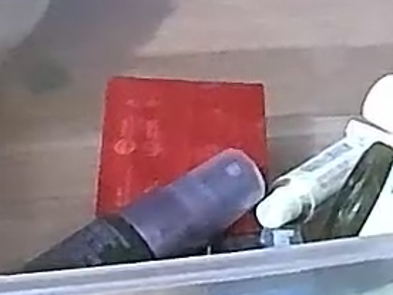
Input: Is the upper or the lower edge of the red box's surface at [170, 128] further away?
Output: upper
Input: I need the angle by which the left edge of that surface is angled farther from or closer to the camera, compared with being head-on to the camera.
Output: 3° closer
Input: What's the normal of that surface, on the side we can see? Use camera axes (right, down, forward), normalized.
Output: [0.06, -0.64, -0.77]
